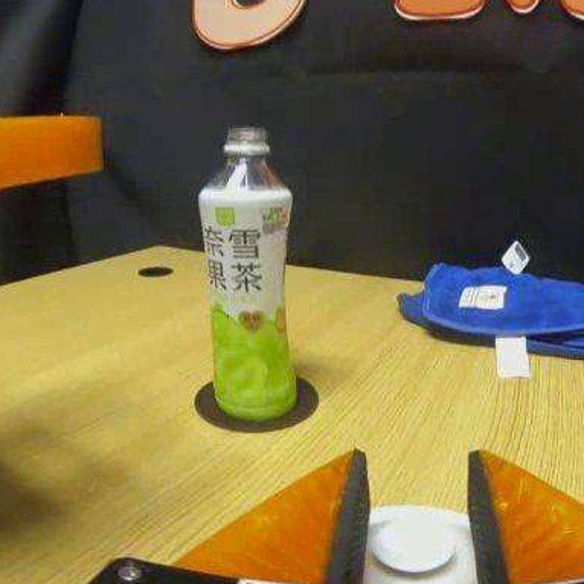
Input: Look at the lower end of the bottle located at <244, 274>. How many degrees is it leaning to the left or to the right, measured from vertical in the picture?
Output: 3° right.
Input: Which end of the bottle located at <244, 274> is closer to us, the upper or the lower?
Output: Upper.
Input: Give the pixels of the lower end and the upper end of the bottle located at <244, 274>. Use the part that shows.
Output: <259, 420> and <242, 127>
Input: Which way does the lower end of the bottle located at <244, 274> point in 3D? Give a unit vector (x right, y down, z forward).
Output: (0.02, 0.94, 0.35)
